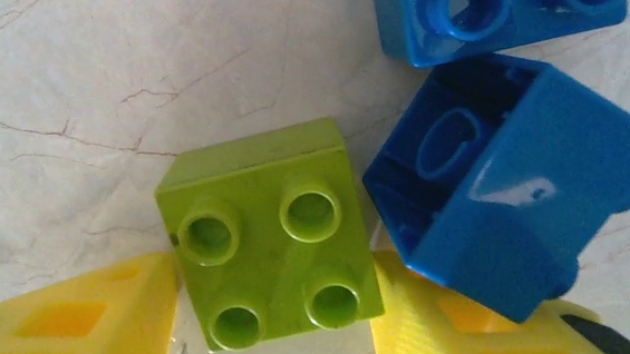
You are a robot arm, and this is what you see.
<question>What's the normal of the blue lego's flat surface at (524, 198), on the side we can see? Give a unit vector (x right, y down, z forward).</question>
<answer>(0.11, 0.35, -0.93)</answer>
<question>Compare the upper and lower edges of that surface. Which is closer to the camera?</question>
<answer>The upper edge</answer>
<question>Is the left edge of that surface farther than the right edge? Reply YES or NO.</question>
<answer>NO</answer>
